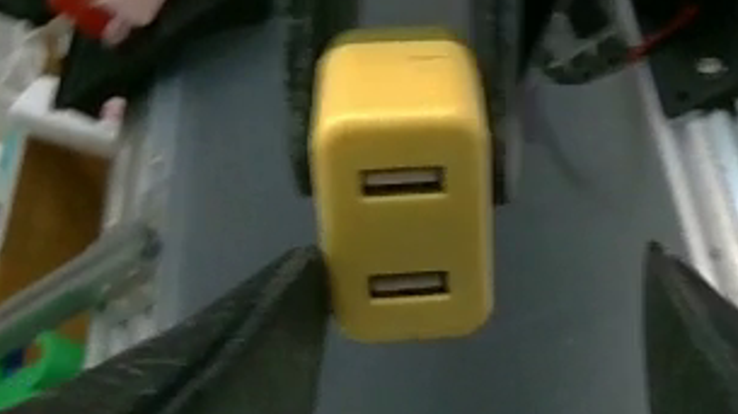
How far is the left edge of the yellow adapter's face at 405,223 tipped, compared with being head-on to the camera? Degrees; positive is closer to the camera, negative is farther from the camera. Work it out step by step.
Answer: Normal (right, down, forward): (-0.04, 0.46, -0.89)
Result: 0
